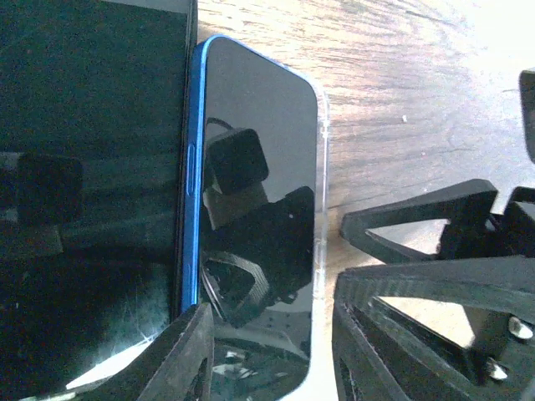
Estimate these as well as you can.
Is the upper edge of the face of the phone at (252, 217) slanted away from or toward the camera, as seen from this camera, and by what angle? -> 2 degrees toward the camera
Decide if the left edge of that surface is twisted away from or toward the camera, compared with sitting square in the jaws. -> Toward the camera
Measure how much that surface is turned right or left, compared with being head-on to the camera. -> 40 degrees right
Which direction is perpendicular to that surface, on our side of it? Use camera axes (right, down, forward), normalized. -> x=0.68, y=-0.01, z=-0.73
